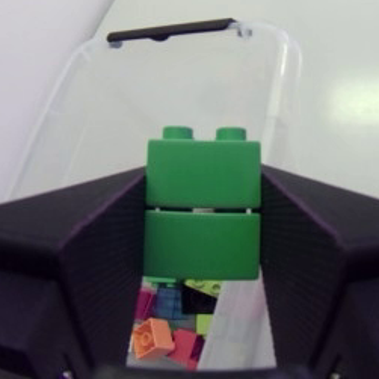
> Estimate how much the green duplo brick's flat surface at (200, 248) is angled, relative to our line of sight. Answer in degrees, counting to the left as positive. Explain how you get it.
Normal (right, down, forward): x=-0.07, y=0.10, z=-0.99
Result: 2
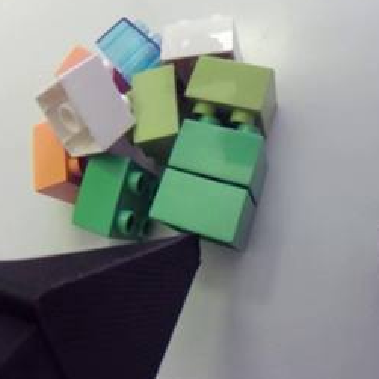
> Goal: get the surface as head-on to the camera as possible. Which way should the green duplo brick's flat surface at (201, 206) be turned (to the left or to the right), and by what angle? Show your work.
Normal (right, down, forward): x=-0.28, y=-0.22, z=-0.93
Result: Turn it right by 15°
